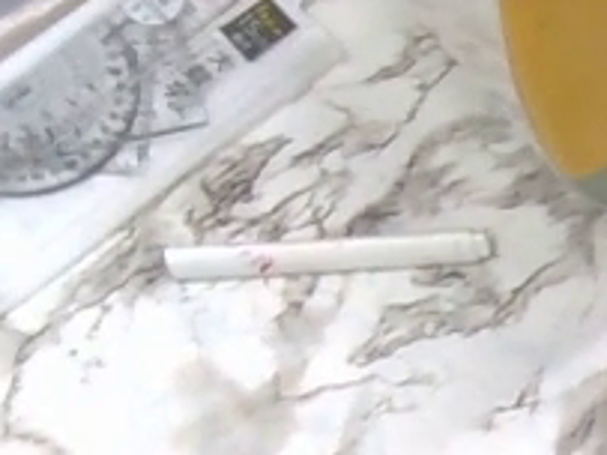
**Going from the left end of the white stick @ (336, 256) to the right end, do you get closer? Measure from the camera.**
Yes.

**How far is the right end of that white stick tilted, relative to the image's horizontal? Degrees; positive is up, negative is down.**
3

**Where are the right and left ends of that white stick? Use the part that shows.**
(492, 246) and (165, 266)

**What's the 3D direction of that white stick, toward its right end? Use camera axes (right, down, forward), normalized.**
x=0.96, y=-0.13, z=-0.25

